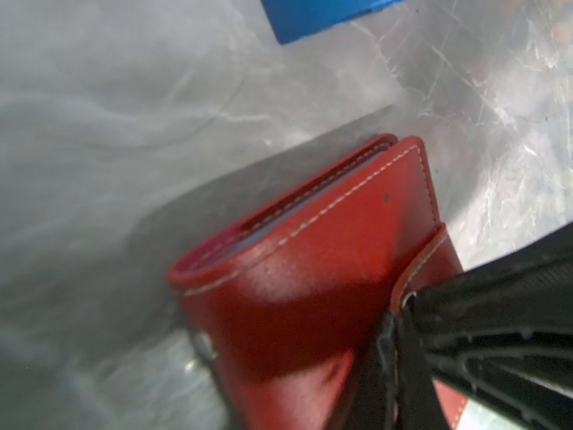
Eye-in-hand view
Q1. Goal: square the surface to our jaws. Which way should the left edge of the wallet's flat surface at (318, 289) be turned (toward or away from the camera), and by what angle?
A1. Turn it away from the camera by 47 degrees.

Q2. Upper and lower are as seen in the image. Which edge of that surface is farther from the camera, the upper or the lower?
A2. The lower edge.

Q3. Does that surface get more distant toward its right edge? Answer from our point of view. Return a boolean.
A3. True

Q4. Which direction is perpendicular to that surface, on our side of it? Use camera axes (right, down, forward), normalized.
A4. [0.46, 0.14, -0.88]

